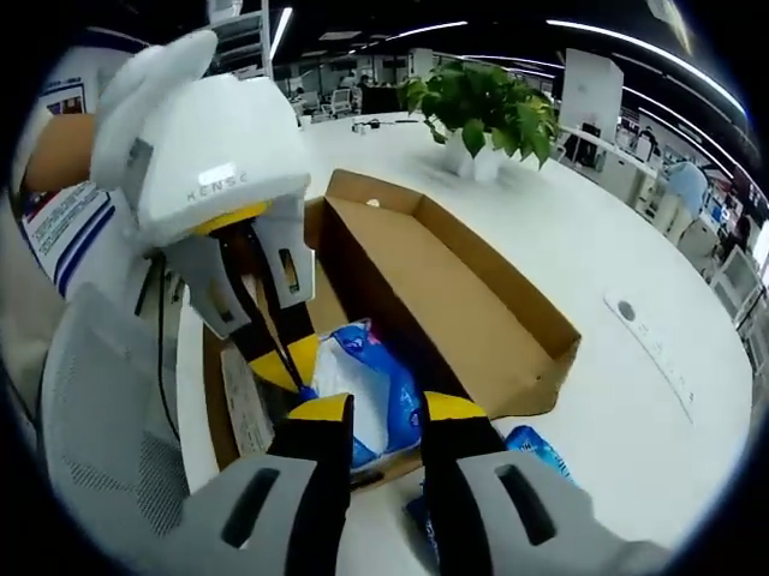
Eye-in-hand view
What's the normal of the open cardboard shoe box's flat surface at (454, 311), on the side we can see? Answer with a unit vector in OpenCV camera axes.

x=0.41, y=-0.76, z=-0.50

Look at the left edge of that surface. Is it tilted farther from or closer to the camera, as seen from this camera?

Closer

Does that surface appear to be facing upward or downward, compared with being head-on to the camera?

Up

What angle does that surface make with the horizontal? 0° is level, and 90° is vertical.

29 deg

